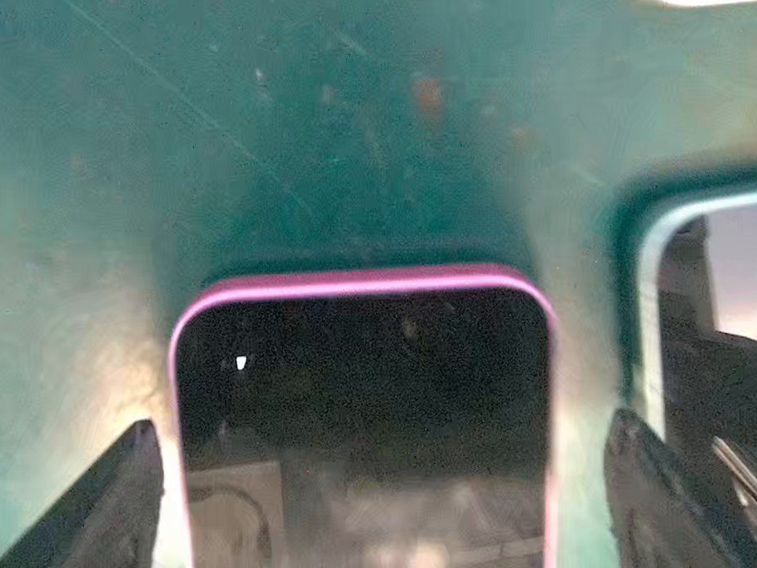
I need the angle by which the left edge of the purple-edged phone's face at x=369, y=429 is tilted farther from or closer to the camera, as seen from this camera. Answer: 3 degrees closer to the camera
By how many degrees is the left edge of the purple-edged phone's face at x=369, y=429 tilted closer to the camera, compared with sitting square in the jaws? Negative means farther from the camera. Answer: 3
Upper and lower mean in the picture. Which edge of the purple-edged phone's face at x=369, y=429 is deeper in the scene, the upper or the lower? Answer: the lower edge
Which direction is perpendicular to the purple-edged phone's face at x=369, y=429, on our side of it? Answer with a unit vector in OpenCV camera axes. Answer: [0.06, 0.39, -0.92]
